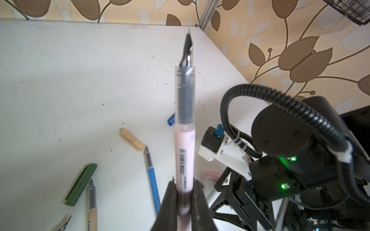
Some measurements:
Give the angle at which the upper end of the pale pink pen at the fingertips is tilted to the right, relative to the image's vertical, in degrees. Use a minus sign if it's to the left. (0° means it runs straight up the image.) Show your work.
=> Ends: upper (x=186, y=33); lower (x=184, y=230)
Result: 1
